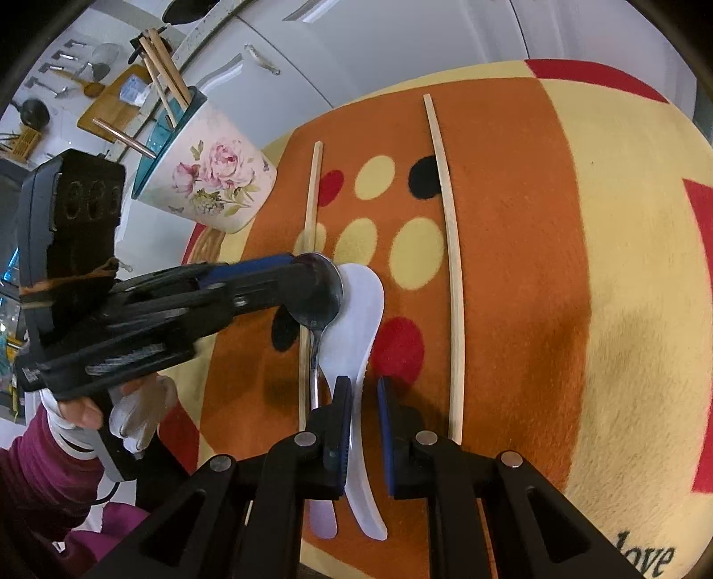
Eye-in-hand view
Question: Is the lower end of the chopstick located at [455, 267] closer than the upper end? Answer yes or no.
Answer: yes

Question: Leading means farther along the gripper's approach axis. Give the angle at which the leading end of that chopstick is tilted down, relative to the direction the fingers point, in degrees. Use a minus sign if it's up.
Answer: -60

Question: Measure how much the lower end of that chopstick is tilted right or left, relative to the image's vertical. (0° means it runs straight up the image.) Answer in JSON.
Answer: {"direction": "right", "degrees": 4}

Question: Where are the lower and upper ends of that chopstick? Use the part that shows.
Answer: [454, 444] and [426, 93]

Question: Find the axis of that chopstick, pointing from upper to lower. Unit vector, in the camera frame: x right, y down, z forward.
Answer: (-0.07, 0.93, -0.36)

